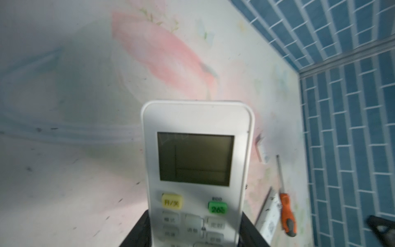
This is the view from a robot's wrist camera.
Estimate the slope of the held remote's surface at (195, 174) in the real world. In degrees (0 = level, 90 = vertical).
48 degrees.
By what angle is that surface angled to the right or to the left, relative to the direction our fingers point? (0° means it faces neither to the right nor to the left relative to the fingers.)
5 degrees left.
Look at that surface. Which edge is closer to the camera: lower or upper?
Upper.
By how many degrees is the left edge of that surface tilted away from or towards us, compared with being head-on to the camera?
4 degrees away.
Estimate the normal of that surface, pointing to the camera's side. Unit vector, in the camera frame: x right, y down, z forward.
(-0.04, 0.19, -0.98)
